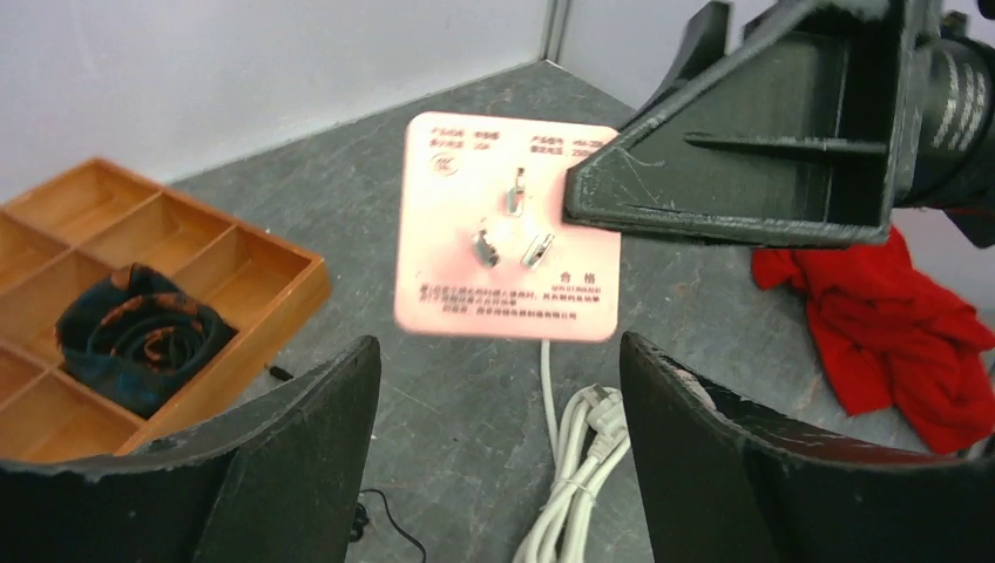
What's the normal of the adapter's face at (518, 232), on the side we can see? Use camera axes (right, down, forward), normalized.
x=0.05, y=-0.13, z=-0.99
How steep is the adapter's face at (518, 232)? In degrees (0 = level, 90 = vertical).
34 deg
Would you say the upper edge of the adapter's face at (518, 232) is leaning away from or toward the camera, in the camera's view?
away
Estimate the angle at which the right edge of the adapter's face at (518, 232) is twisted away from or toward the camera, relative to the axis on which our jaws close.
away by 3 deg
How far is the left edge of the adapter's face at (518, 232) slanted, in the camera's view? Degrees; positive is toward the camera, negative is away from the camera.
5
